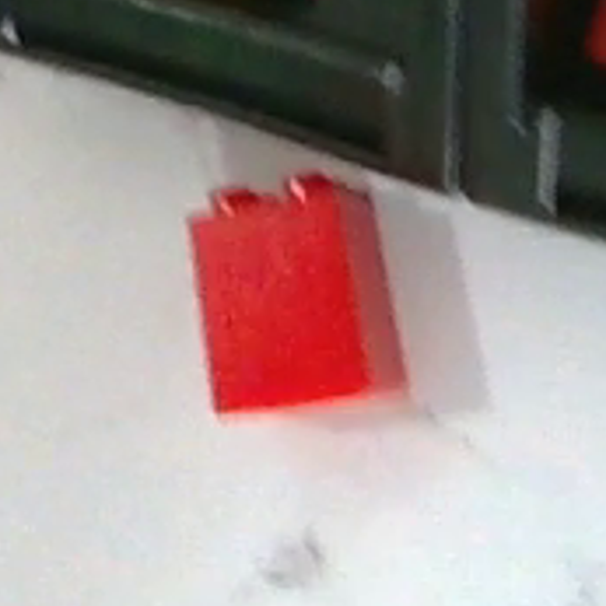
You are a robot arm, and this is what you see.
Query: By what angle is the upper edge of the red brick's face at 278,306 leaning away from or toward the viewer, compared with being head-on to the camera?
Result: 2 degrees away from the viewer
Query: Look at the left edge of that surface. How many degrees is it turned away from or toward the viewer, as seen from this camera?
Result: 19 degrees away from the viewer
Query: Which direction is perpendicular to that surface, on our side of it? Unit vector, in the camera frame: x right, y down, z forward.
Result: x=-0.30, y=-0.03, z=-0.95
